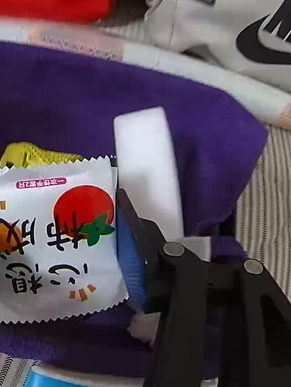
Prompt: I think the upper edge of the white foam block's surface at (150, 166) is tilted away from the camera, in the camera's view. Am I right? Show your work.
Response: Normal (right, down, forward): x=-0.01, y=-0.31, z=-0.95
Result: yep

